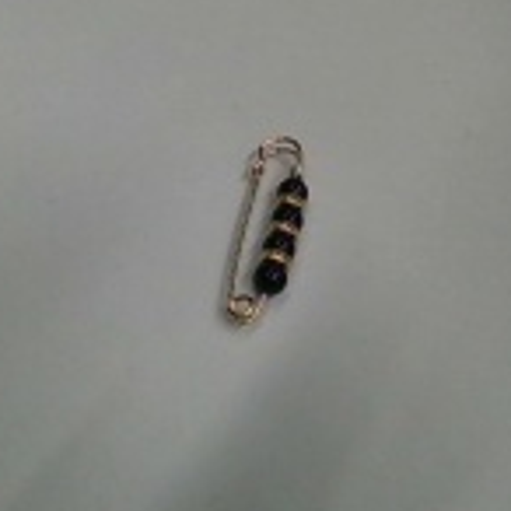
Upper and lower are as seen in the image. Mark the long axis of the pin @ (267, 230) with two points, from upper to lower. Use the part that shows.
(290, 137) and (244, 324)

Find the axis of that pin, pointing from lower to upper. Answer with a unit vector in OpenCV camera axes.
(0.20, -0.77, 0.60)

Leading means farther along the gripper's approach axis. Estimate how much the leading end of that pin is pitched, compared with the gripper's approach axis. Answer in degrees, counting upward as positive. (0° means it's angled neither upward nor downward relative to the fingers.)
29

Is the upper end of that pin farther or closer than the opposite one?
Farther

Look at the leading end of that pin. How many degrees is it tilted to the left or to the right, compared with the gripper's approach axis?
17 degrees to the right

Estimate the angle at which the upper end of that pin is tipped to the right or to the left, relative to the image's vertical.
14 degrees to the right

